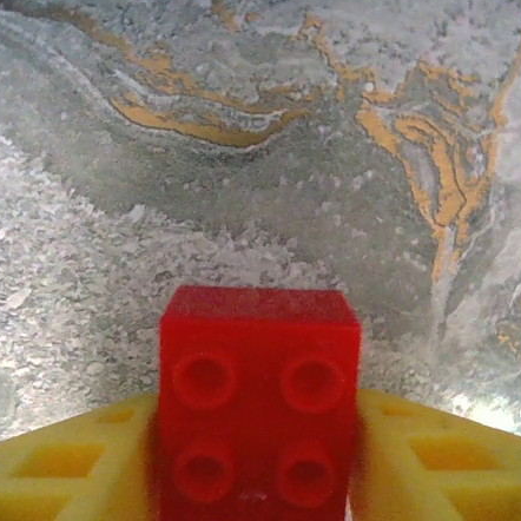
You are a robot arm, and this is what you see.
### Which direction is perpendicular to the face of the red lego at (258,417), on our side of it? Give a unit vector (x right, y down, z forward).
x=0.01, y=0.19, z=-0.98

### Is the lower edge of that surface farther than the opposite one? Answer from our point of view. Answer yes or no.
Yes.

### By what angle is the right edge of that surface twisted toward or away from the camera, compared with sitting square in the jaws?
0 degrees.

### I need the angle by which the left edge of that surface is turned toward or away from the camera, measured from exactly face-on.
1 degree toward.

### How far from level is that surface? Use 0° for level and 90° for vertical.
2 degrees.

